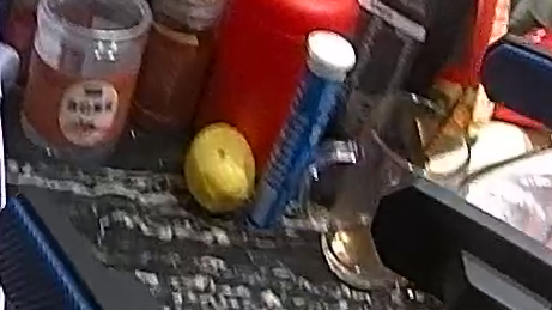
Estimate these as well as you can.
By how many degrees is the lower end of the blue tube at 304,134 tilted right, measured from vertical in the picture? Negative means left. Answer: -21
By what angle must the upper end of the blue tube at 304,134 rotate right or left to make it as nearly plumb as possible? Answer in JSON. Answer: {"turn": "right", "degrees": 2}
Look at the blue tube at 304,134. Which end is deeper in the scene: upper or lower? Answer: lower
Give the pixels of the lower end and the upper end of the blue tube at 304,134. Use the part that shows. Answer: 263,232 and 339,34
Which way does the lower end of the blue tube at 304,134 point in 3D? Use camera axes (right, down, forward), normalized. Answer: (-0.31, 0.77, 0.56)
